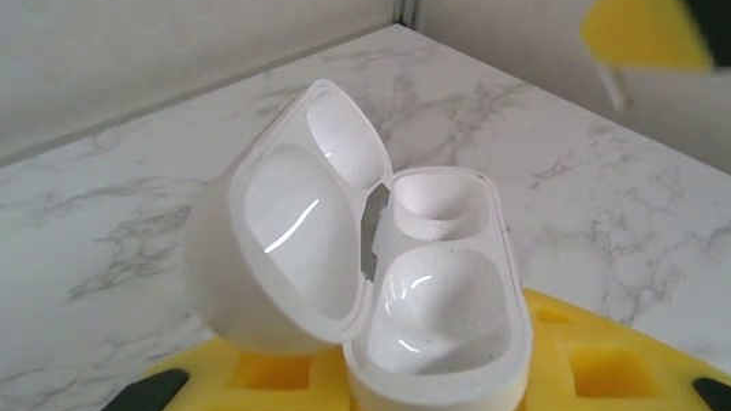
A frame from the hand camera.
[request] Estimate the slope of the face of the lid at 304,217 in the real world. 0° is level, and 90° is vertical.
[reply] 43°
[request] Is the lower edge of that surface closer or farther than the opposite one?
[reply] closer
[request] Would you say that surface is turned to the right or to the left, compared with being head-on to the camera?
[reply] right
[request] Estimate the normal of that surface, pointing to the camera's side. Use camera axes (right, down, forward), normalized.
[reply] (0.74, -0.51, -0.44)
